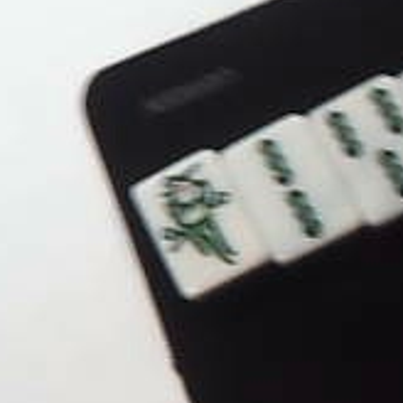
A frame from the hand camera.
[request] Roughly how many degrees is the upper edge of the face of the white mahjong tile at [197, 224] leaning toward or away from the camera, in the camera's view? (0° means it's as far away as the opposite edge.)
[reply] away by 9°
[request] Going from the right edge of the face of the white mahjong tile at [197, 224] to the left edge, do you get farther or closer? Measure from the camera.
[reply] farther
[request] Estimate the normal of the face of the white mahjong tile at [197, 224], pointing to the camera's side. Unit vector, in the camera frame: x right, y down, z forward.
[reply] (-0.17, -0.17, -0.97)
